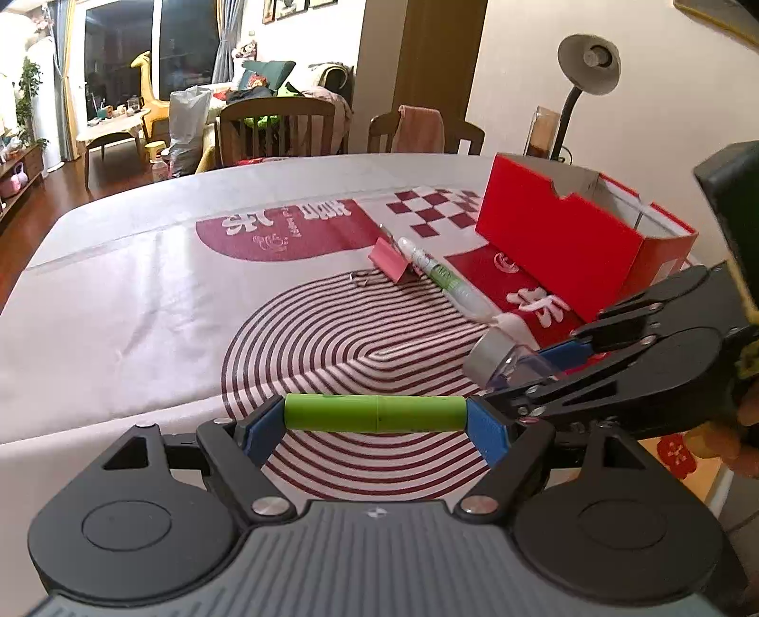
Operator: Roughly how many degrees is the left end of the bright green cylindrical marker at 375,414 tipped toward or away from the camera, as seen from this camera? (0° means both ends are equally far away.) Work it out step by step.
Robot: Ends: left 284,412; right 466,412
Axis, right to left (right, down, forward): (-1.00, -0.01, -0.05)
Result: 2° toward the camera
